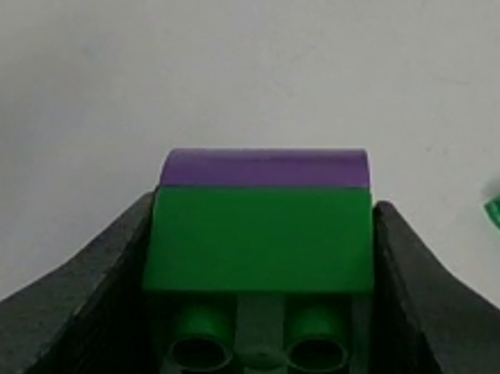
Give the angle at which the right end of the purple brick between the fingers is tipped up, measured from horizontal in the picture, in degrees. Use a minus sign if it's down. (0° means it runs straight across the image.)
0
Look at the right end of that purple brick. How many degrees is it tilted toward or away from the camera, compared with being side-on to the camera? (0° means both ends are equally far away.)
5 deg toward
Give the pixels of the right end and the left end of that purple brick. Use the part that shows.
(368,168) and (160,168)
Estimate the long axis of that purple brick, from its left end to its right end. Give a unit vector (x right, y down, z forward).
[0.99, 0.00, -0.10]
